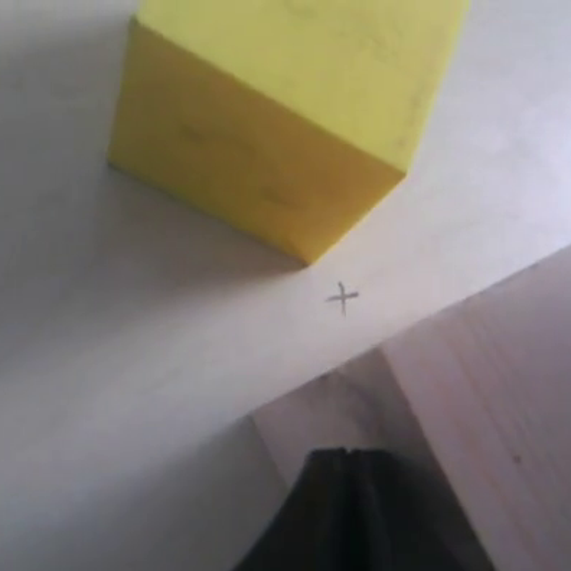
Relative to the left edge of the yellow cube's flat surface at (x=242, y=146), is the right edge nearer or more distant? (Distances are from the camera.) nearer
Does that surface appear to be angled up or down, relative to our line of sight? down
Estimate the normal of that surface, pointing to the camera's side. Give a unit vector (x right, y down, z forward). (-0.35, 0.86, -0.38)
